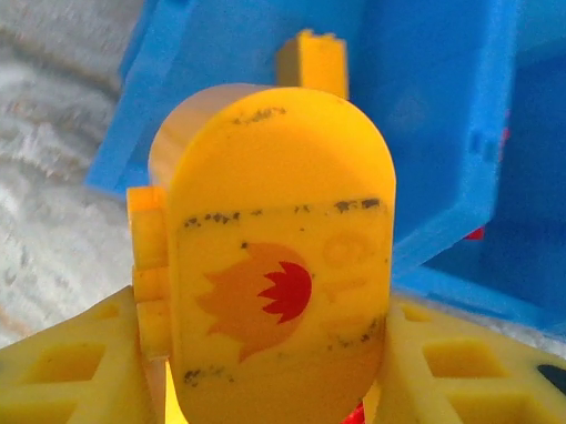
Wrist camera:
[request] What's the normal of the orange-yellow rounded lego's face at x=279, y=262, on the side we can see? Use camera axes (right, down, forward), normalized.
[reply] (0.34, 0.26, -0.90)
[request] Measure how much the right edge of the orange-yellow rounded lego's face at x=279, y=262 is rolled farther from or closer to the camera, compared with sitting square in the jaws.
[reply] Farther by 17°.
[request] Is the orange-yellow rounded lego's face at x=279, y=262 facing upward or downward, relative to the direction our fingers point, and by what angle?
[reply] Up by 17°.
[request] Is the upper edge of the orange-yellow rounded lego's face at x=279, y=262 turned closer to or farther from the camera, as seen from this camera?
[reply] Closer.
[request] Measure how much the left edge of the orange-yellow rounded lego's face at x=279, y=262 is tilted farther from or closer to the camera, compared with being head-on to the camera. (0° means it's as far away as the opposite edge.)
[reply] Closer by 21°.
